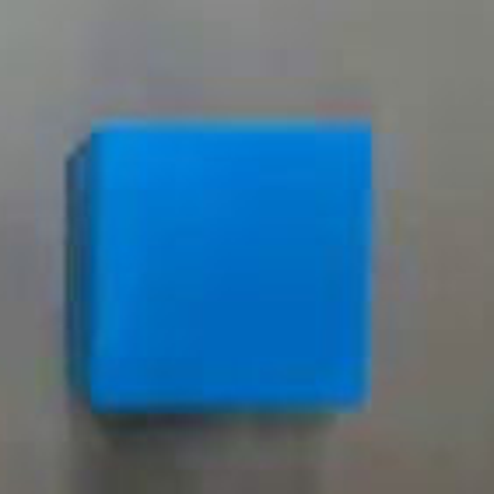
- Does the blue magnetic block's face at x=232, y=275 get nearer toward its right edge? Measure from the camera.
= no
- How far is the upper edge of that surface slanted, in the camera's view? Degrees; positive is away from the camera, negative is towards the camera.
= 2
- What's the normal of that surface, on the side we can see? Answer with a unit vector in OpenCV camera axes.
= [0.21, -0.05, -0.98]
